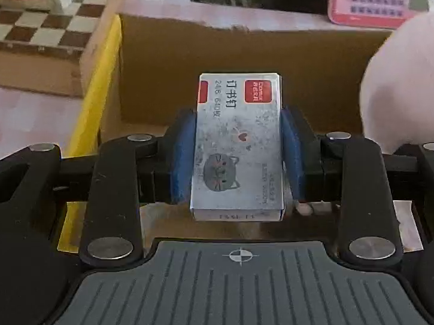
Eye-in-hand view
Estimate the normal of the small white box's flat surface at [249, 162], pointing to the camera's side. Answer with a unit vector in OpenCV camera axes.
(-0.08, -0.50, -0.86)
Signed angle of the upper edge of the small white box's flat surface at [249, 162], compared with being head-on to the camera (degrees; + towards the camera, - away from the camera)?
-30
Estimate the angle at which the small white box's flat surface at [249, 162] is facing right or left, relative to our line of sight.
left by 2 deg
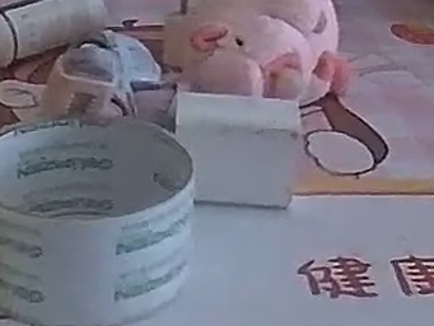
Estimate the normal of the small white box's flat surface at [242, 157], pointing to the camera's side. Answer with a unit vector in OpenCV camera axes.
(0.04, 0.42, -0.91)
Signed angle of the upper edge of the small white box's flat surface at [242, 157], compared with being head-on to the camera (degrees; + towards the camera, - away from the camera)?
25
